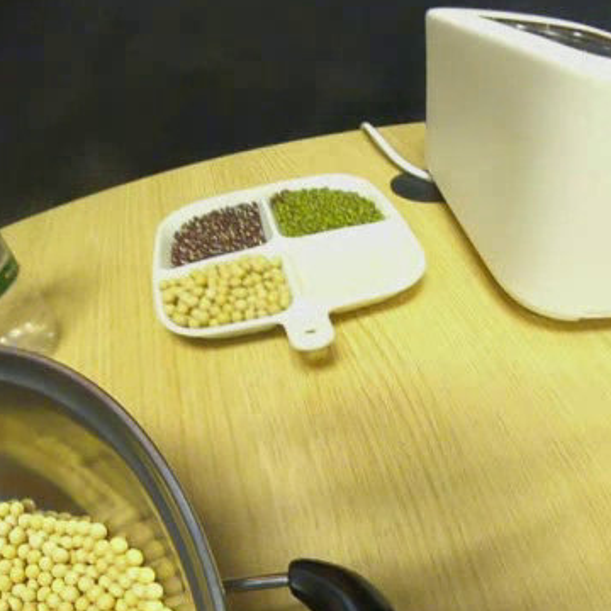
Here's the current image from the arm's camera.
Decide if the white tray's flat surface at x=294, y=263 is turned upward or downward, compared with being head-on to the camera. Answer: Upward.
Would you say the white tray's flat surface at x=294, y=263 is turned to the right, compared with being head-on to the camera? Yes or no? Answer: No.
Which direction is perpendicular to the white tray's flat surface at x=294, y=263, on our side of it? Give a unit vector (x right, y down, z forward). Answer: (-0.16, -0.75, -0.64)
